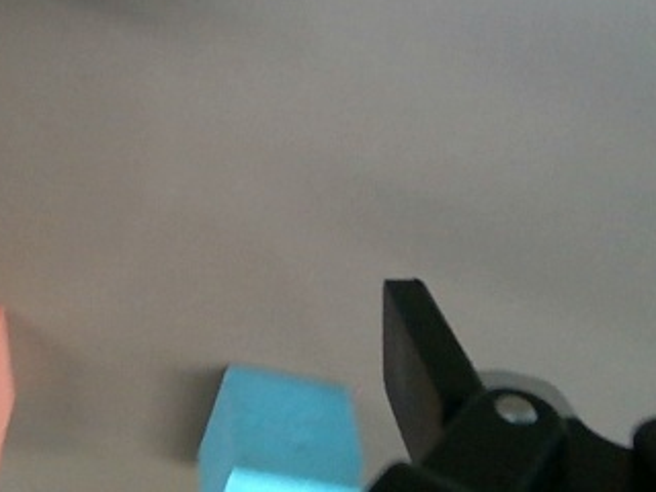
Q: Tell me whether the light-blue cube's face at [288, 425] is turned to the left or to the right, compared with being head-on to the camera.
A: to the right
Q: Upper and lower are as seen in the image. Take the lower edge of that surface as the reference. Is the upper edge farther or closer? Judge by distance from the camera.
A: farther
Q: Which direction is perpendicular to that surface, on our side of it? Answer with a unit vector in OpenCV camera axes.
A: x=0.32, y=-0.76, z=-0.56
